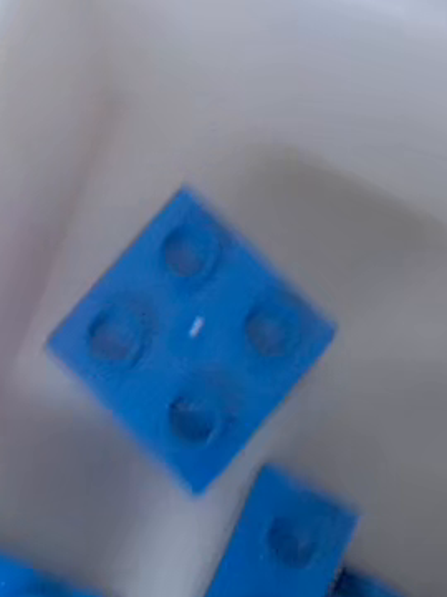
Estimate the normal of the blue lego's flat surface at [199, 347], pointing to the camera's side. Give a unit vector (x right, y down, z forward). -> [0.03, -0.12, -0.99]
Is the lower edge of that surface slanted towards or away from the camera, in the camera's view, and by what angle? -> Towards by 4 degrees.
